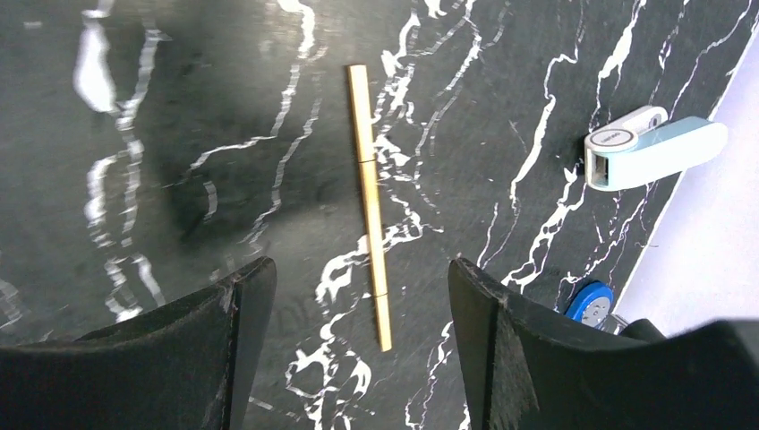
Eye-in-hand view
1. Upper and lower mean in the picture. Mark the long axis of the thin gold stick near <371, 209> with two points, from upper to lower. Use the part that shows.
<356, 65> and <387, 351>
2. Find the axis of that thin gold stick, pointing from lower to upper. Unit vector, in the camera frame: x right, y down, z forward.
[-0.09, -0.90, -0.42]
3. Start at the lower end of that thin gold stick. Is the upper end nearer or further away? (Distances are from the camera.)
nearer
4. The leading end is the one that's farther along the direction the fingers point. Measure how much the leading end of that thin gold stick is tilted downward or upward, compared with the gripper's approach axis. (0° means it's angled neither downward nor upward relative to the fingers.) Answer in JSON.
{"direction": "up", "degrees": 66}
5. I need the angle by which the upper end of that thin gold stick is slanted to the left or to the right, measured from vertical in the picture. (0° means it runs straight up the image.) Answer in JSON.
{"direction": "left", "degrees": 6}
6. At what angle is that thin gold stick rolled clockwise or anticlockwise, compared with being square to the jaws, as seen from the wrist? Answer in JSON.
{"direction": "anticlockwise", "degrees": 6}
